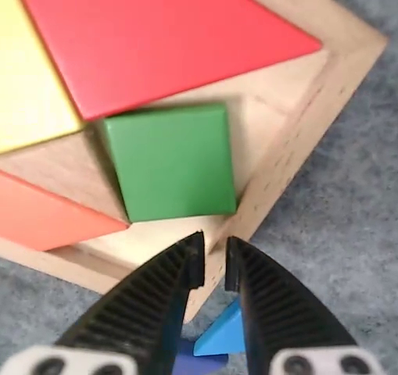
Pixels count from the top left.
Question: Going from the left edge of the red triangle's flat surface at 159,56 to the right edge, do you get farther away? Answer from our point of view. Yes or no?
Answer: No

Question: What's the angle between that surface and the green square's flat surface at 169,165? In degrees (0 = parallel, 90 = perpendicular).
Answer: 3°

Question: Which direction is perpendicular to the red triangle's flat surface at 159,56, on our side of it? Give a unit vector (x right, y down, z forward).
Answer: x=-0.11, y=0.45, z=-0.89

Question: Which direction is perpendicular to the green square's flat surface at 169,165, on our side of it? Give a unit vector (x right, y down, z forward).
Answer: x=-0.07, y=0.47, z=-0.88

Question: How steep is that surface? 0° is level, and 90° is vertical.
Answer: 1°

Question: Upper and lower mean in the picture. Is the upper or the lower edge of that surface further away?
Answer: Lower

